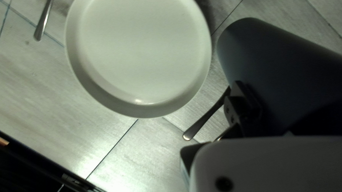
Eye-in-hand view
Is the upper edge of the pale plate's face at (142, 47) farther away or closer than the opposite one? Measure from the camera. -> Closer
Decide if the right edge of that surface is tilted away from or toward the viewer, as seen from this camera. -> Toward
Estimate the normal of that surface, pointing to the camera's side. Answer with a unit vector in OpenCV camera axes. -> x=-0.10, y=0.47, z=-0.88
